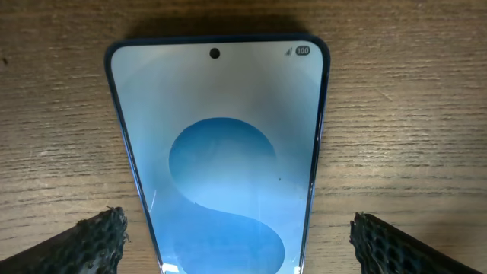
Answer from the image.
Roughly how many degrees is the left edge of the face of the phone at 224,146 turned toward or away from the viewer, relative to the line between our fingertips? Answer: 1° toward.
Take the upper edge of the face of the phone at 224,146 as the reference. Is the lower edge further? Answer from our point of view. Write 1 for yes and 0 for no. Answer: 1
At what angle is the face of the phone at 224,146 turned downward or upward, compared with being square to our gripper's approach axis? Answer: 1° up.
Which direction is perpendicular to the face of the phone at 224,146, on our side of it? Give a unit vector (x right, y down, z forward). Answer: (0.01, 0.43, -0.90)
